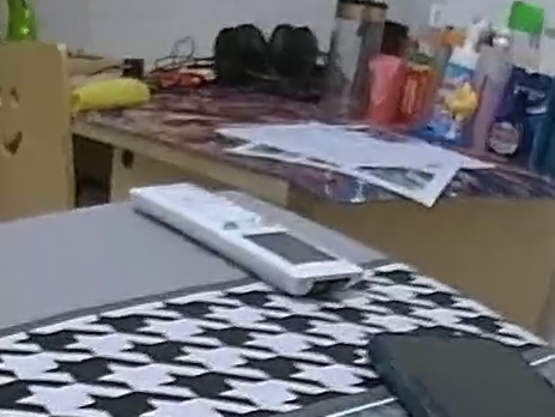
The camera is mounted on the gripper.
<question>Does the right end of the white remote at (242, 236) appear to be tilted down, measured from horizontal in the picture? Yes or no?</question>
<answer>yes</answer>
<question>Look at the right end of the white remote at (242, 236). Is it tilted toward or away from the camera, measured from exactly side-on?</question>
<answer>toward</answer>
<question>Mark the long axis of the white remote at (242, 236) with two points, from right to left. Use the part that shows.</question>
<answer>(348, 291) and (135, 186)</answer>
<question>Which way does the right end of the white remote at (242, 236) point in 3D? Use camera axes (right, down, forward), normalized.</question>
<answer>(0.62, 0.29, -0.73)</answer>
